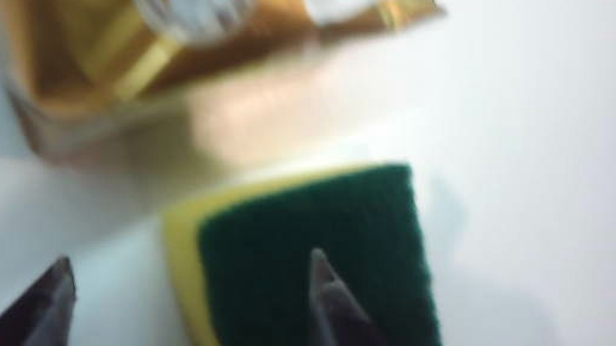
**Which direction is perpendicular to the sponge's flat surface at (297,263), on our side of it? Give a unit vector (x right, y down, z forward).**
x=0.60, y=0.01, z=-0.80

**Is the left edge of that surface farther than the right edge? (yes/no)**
no

